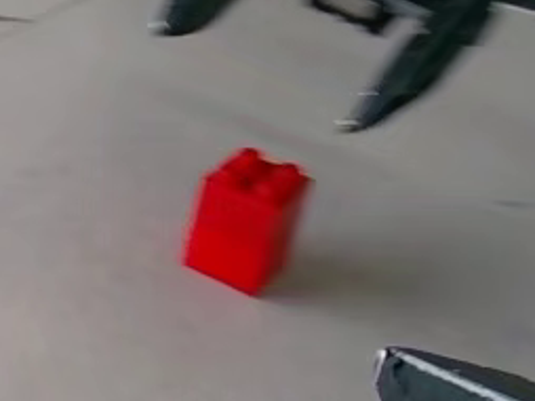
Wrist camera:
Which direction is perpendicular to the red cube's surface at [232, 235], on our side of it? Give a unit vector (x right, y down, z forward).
(-0.41, 0.34, -0.85)
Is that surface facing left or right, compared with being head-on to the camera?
Left.
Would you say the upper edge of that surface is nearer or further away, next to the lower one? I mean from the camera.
Nearer.
